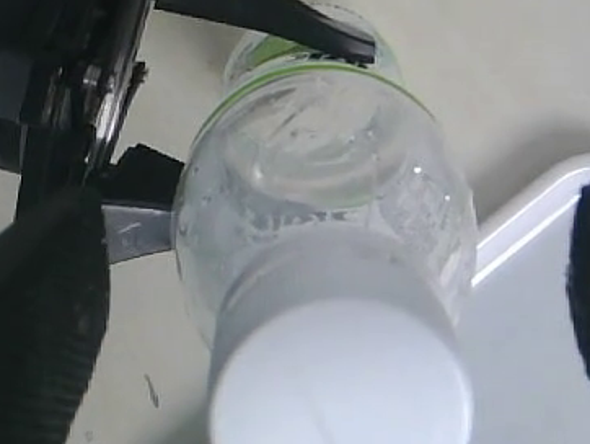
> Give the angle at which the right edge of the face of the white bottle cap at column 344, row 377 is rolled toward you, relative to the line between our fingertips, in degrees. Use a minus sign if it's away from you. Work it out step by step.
Normal (right, down, forward): x=-0.09, y=0.24, z=-0.97
Line between the fingertips: x=1.00, y=0.02, z=-0.02
Result: 4
